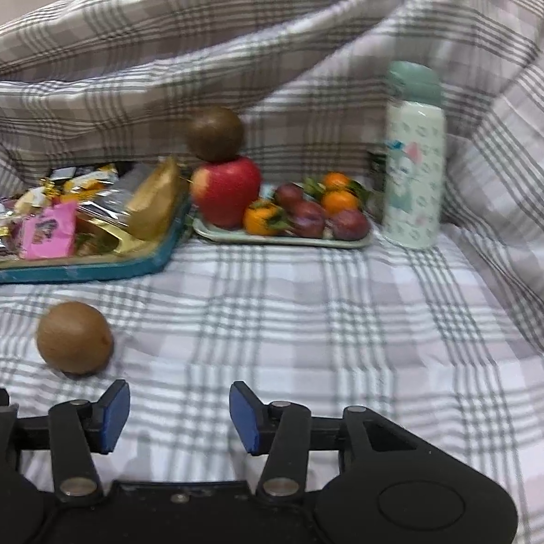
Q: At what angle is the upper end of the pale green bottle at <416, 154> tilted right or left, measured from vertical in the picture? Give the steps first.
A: Ends: upper <415, 61>; lower <405, 248>
Result: right by 3 deg
